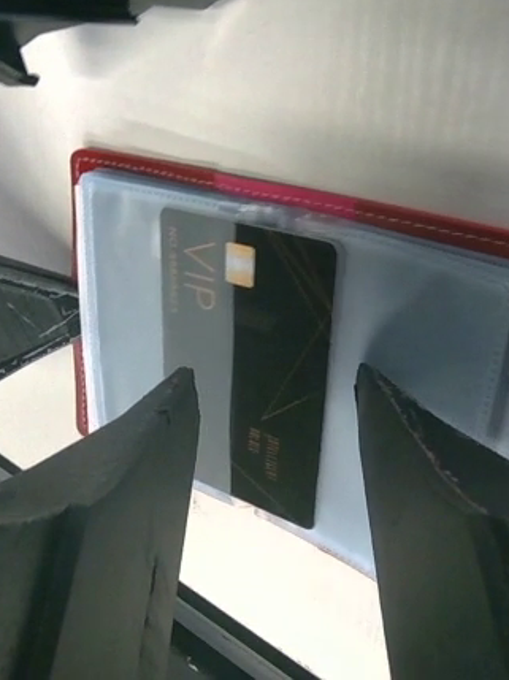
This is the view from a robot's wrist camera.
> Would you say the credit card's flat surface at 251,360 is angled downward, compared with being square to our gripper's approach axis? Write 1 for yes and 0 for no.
0
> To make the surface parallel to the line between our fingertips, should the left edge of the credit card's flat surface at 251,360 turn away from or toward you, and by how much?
turn it 32 deg toward me
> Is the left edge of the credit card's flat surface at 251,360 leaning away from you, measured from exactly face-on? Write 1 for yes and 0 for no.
1
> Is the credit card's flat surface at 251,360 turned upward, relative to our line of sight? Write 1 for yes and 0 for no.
0
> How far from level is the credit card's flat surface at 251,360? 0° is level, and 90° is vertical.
3 deg
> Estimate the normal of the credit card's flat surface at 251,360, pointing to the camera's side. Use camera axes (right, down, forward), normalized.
[-0.58, 0.34, -0.74]
